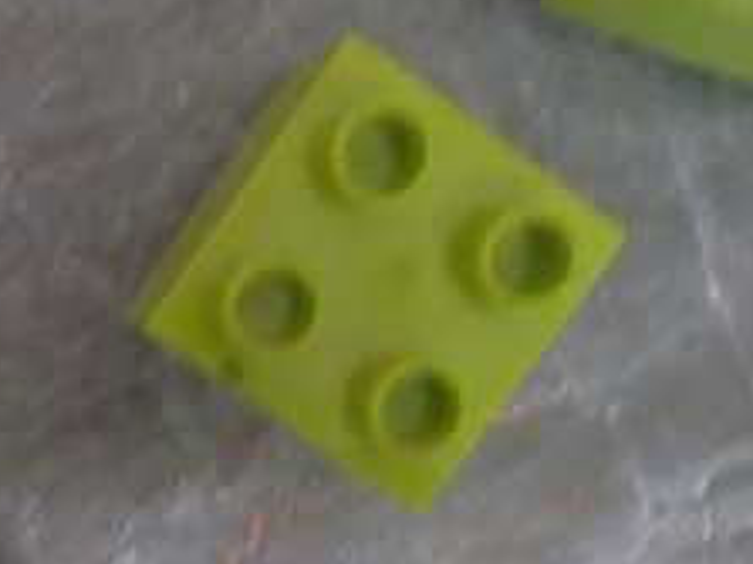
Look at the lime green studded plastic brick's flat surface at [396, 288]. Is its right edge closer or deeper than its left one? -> deeper
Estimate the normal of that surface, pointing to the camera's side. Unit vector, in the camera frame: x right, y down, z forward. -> x=0.30, y=0.06, z=-0.95
